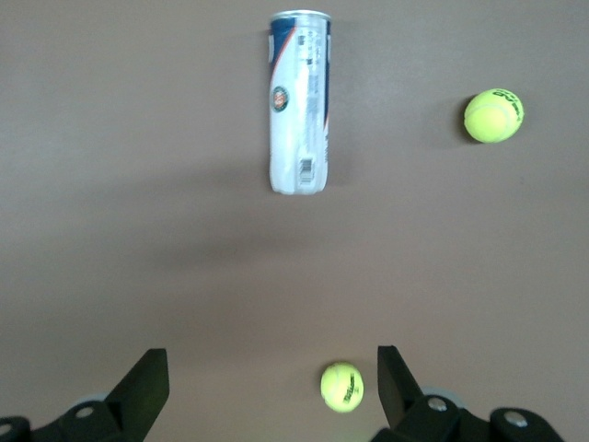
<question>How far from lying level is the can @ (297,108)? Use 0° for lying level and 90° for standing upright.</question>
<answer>3°.</answer>
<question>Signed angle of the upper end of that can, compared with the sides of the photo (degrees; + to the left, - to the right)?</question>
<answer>0</answer>
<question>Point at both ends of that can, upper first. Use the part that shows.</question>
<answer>(297,10) and (297,194)</answer>
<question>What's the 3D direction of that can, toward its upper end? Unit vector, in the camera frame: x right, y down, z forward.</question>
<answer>(-0.01, -0.95, -0.31)</answer>
